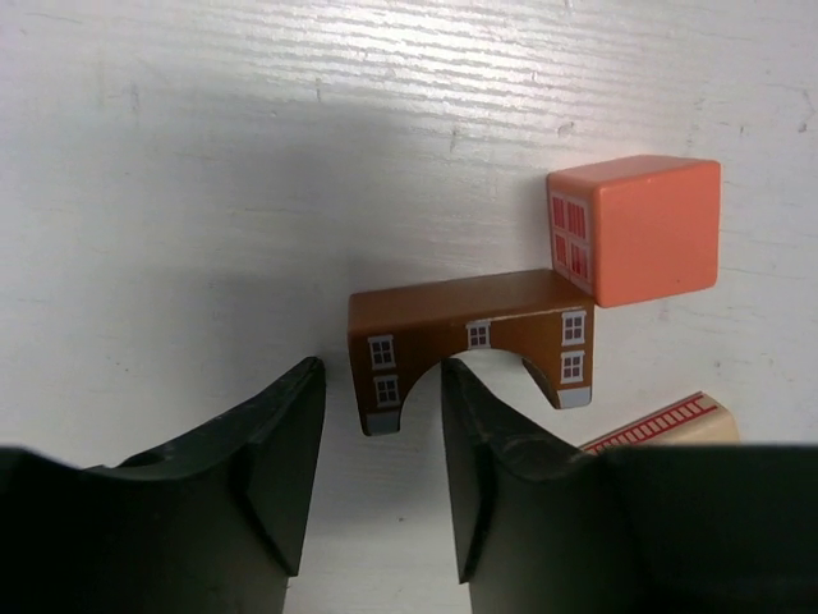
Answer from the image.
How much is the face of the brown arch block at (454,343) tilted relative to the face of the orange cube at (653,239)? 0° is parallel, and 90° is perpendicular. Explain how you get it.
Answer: Normal (right, down, forward): x=0.07, y=0.30, z=-0.95
Other normal: x=0.08, y=0.34, z=-0.94
Result: 2°
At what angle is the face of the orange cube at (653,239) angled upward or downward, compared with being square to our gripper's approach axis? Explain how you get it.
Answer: Normal (right, down, forward): x=0.08, y=0.34, z=-0.94
Fingers: x=0.00, y=-0.77, z=0.64
Result: up by 31°
